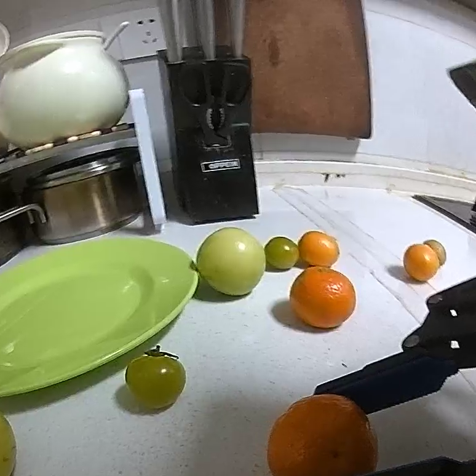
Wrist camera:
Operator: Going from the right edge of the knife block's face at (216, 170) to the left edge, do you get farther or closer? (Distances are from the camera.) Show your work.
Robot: Normal (right, down, forward): (0.22, 0.17, -0.96)
Result: closer
